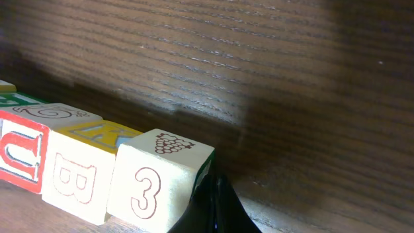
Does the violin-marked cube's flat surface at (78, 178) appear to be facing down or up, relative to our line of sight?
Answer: Down.
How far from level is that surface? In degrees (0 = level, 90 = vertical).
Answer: 1°.
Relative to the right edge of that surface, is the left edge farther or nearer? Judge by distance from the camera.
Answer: Farther.
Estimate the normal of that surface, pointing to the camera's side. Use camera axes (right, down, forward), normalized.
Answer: (-0.21, 0.13, -0.97)
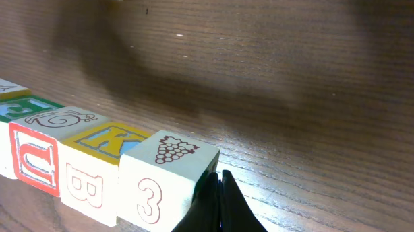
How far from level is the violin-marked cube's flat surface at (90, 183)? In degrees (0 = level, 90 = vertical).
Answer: 14°.
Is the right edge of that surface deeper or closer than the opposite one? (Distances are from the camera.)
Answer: Closer.
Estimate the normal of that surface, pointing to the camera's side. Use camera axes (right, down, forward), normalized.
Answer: (-0.34, 0.23, -0.91)
